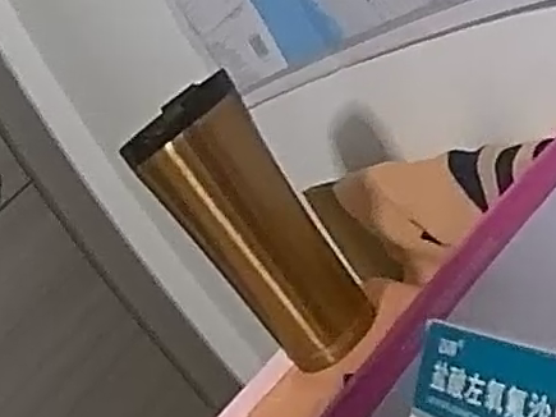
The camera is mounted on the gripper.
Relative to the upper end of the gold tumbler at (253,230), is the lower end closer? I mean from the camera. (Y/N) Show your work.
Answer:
Ends: lower (350,351); upper (163,106)
Axis, upper to lower (right, down, forward): [0.59, 0.77, 0.25]
Result: N
